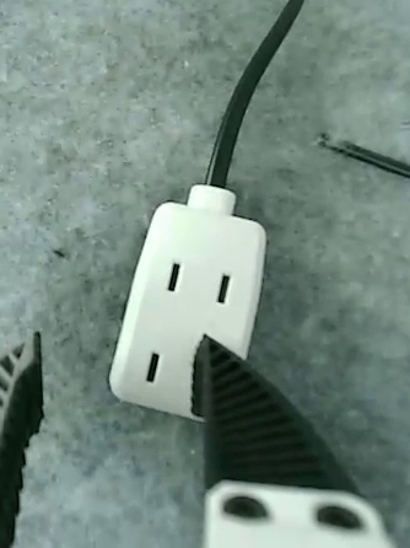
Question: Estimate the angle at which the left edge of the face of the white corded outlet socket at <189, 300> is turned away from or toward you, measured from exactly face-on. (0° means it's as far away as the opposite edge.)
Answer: 1° away

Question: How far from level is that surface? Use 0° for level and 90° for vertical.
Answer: 7°

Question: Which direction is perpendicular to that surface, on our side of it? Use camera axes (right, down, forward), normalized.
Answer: x=0.00, y=-0.02, z=-1.00

